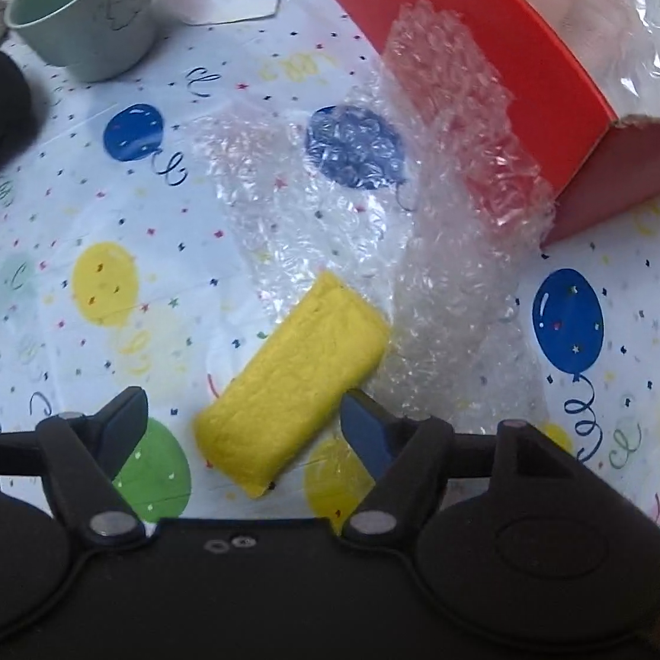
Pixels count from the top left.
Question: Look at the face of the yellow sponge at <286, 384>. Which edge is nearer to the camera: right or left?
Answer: right

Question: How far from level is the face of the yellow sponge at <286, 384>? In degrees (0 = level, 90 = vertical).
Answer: 4 degrees

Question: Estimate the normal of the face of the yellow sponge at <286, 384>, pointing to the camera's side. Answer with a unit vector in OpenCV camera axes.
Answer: [-0.13, -0.14, -0.98]

